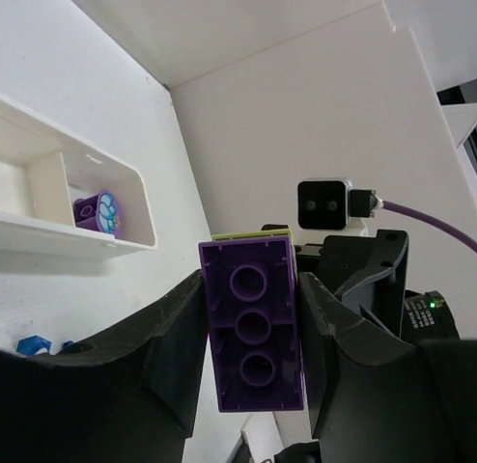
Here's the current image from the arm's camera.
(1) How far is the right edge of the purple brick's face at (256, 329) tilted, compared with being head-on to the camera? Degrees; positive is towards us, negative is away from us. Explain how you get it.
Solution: Normal (right, down, forward): (-0.21, 0.08, -0.97)
Result: 10
